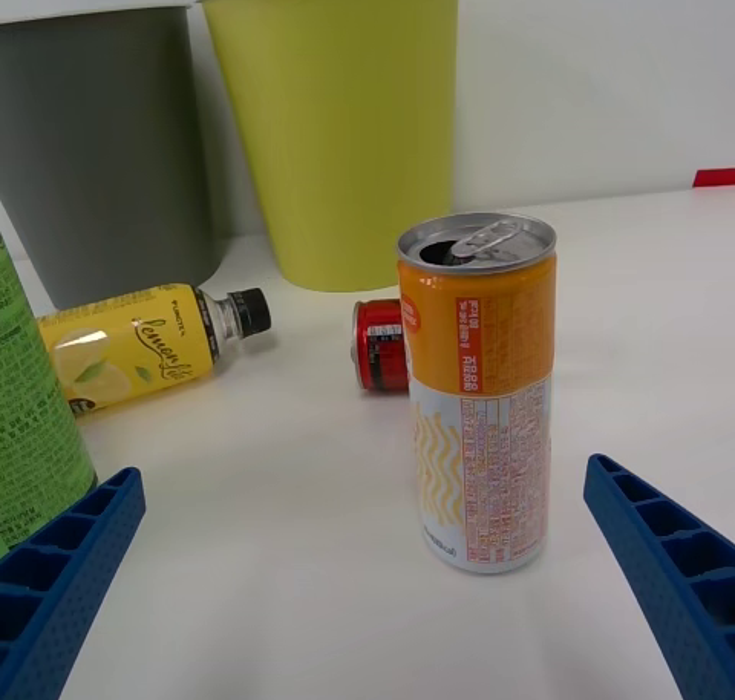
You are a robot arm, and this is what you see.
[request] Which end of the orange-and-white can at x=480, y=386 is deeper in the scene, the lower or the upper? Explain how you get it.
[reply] Ends: upper x=474, y=213; lower x=485, y=572
Axis, lower to upper (right, down, forward): [-0.10, -0.87, -0.48]
Result: lower
